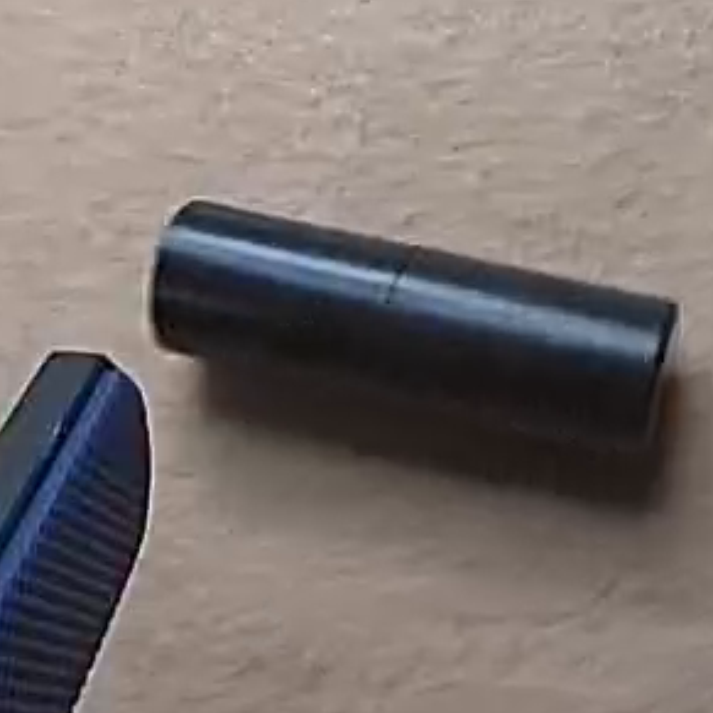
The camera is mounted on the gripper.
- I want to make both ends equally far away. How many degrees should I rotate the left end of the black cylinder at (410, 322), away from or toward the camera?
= turn it toward the camera by 14 degrees
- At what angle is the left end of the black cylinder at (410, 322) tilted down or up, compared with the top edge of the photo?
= up by 15 degrees
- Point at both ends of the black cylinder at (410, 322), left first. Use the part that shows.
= (158, 251) and (665, 386)
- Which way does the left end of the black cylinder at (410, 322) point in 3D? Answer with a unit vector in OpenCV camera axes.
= x=-0.93, y=-0.26, z=0.26
